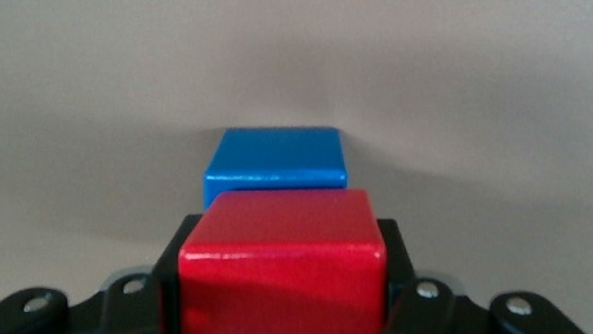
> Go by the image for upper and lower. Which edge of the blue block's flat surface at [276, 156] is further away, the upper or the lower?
The upper edge.
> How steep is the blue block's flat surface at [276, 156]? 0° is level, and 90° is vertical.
88°.
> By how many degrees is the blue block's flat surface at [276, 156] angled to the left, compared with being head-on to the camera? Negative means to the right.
1
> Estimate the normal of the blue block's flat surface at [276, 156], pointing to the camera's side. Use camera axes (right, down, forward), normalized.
[0.00, -0.91, -0.41]
